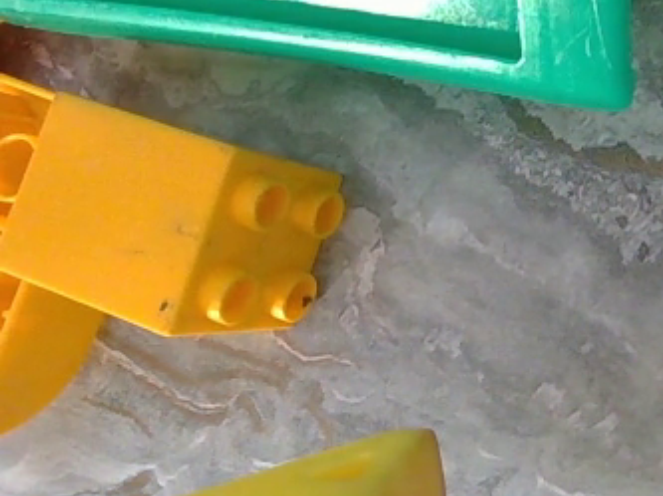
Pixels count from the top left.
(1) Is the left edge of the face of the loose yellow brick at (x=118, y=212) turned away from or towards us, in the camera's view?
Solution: away
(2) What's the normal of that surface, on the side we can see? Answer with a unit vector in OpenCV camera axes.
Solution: (-0.52, -0.06, -0.85)
